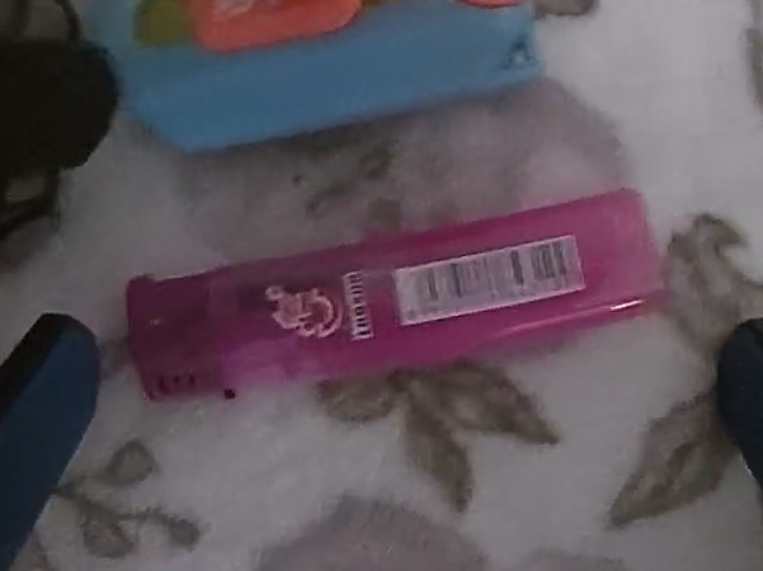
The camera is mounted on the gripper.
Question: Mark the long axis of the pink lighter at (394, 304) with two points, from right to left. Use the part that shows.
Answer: (655, 242) and (130, 350)

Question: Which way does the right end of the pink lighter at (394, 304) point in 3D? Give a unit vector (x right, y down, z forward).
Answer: [0.98, -0.21, -0.08]

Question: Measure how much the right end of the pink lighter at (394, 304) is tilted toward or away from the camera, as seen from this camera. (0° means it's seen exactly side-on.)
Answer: Toward by 5 degrees

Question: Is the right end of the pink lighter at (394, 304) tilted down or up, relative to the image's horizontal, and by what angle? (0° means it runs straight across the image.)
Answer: Up by 12 degrees

